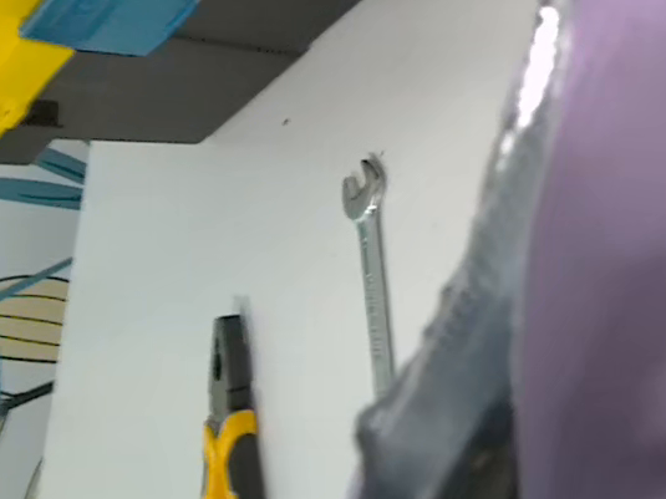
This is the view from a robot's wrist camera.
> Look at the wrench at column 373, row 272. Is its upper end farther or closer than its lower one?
Farther
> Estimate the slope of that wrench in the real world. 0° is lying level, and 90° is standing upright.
1 degree
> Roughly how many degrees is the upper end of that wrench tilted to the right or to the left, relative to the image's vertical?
Left by 7 degrees
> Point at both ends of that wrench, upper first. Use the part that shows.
column 359, row 156 and column 387, row 396
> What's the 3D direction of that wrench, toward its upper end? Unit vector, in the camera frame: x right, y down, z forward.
x=-0.14, y=-0.97, z=0.21
